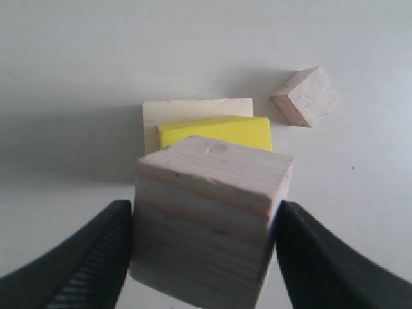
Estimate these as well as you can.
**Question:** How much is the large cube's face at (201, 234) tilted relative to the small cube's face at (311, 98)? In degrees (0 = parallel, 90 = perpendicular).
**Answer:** 29°

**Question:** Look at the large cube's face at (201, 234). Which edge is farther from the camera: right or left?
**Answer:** left

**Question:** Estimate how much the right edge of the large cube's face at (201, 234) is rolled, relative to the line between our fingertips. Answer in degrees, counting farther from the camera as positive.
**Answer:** -20

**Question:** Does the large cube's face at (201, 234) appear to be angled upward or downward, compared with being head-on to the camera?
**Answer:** down

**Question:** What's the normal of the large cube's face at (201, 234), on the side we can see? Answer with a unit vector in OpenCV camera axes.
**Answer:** [-0.33, 0.24, -0.91]

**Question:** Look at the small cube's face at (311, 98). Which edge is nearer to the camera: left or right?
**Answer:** left

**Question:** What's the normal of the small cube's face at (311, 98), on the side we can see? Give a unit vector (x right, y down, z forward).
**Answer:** [0.15, 0.14, -0.98]

